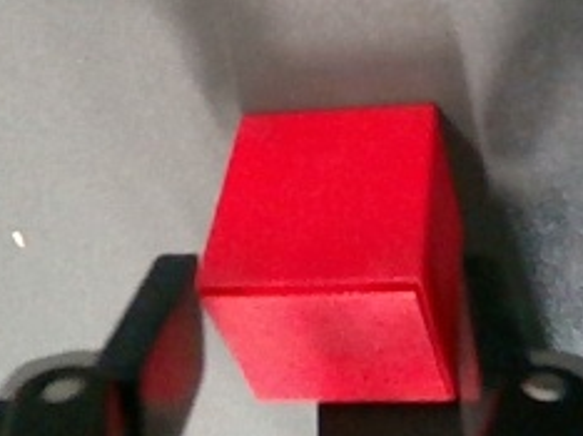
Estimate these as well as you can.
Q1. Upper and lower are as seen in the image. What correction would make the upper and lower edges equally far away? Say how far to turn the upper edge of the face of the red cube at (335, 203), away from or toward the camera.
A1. turn it 36 degrees toward the camera

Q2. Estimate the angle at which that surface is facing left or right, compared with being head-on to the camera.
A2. 14 degrees left

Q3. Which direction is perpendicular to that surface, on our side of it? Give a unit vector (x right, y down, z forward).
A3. x=-0.24, y=-0.56, z=-0.80

